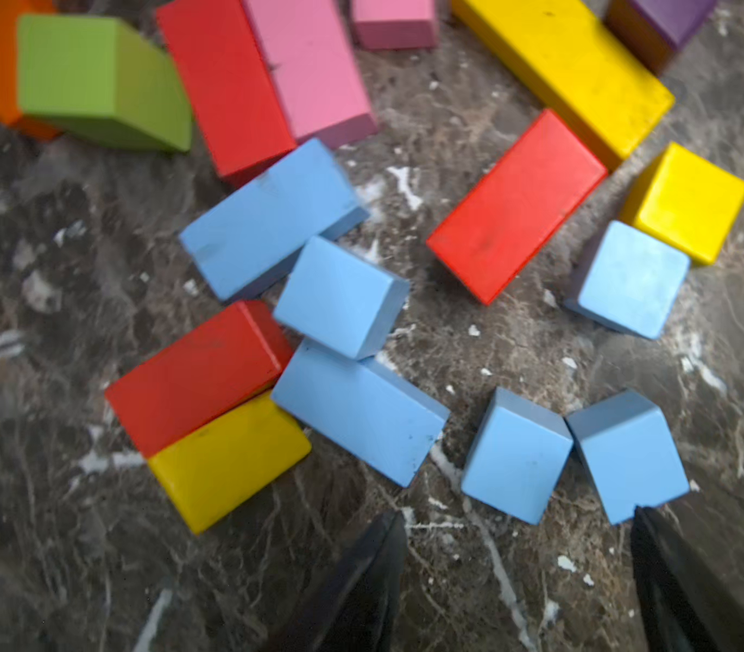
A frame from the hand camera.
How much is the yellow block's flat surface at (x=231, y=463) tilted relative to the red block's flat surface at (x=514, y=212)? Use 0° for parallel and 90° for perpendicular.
45 degrees
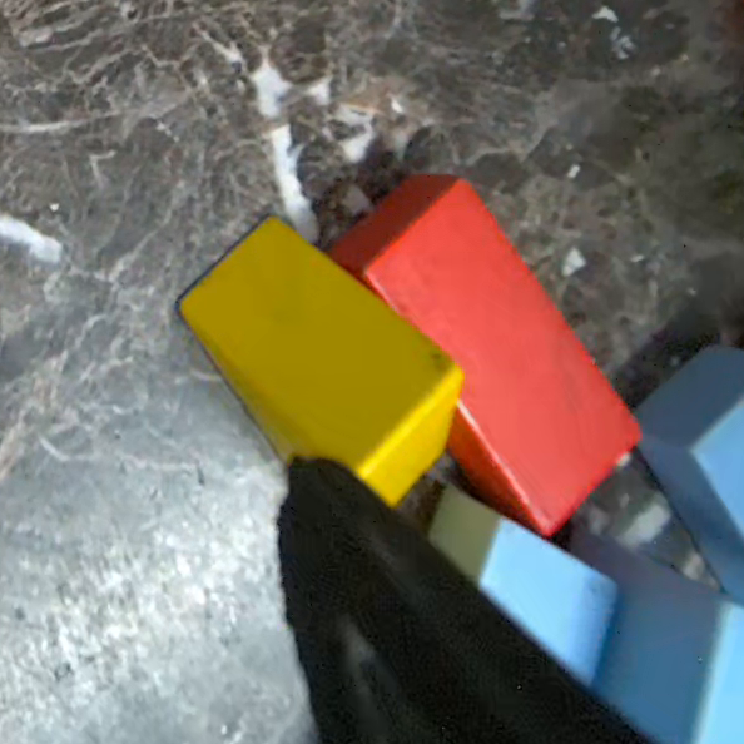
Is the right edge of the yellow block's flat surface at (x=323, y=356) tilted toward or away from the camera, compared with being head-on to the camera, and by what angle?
Away by 1 degree
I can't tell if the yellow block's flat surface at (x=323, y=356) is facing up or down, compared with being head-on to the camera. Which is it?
Up
